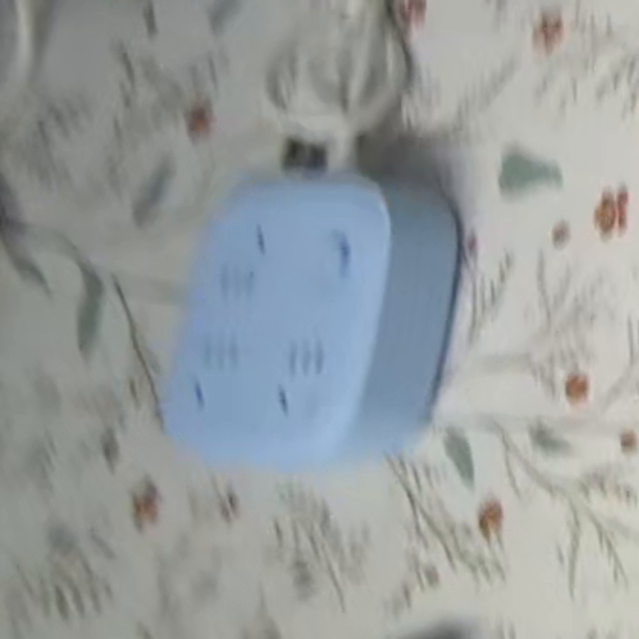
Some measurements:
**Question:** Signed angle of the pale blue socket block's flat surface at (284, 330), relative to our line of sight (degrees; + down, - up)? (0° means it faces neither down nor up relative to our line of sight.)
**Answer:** -9

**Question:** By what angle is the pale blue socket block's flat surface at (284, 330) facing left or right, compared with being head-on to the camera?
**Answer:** 55° left

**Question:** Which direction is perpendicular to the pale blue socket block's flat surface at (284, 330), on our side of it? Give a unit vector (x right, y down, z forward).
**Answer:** [-0.81, -0.09, -0.58]

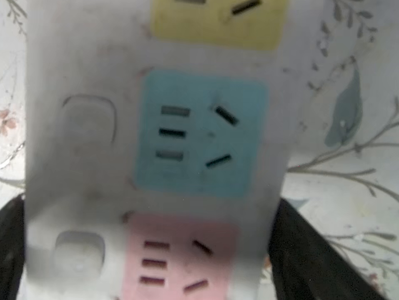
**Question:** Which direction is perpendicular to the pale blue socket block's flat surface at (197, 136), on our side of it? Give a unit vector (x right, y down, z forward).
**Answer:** [0.19, 0.51, -0.84]

